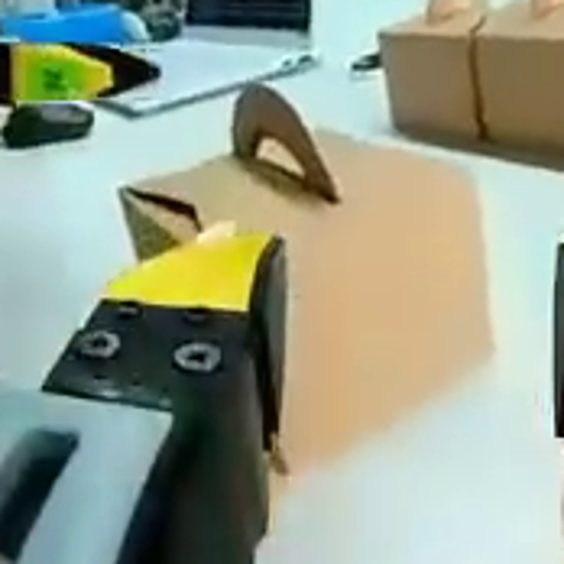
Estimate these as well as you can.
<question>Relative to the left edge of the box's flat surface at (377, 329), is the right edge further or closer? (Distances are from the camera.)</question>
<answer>Further</answer>
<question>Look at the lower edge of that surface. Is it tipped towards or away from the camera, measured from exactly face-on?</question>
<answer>Away from the camera</answer>
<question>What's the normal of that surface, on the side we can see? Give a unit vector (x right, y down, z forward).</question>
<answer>(0.48, 0.38, -0.79)</answer>
